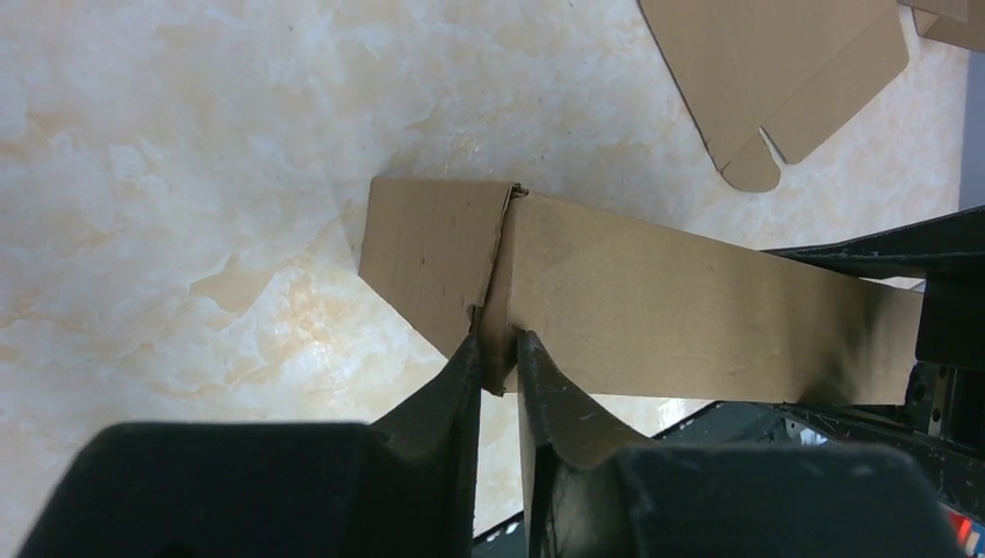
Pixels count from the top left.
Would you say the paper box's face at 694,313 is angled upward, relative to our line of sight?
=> no
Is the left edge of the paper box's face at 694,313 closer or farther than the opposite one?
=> closer
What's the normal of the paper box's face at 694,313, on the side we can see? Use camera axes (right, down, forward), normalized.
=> (0.44, 0.10, -0.89)
